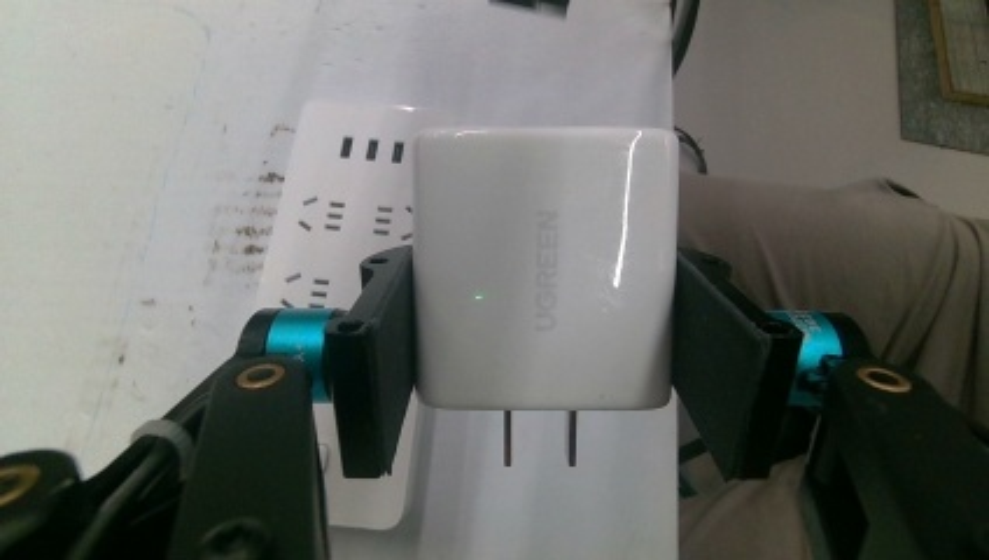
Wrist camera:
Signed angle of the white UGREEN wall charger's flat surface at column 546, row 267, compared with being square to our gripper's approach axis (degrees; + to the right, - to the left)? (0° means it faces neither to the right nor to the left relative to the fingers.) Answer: -1
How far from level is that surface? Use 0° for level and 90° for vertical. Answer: 25 degrees.
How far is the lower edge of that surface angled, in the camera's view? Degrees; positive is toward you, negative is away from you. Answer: -6
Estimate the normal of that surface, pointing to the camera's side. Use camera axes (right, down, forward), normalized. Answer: [-0.02, 0.13, -0.99]
